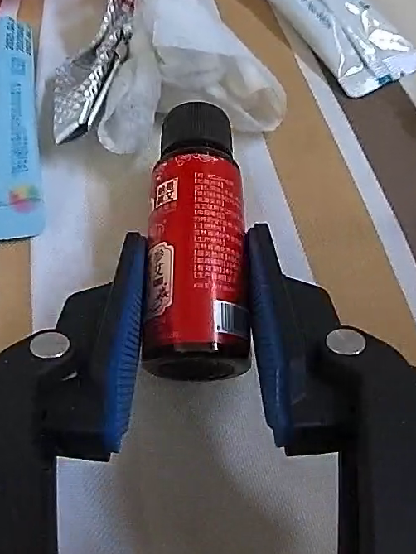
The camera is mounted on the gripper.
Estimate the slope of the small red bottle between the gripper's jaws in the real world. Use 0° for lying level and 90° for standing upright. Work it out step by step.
Ends: lower (x=192, y=379); upper (x=201, y=102)
Axis, upper to lower (right, down, forward): [-0.01, 0.91, -0.42]
Up: [0.04, -0.44, -0.90]
Result: 2°

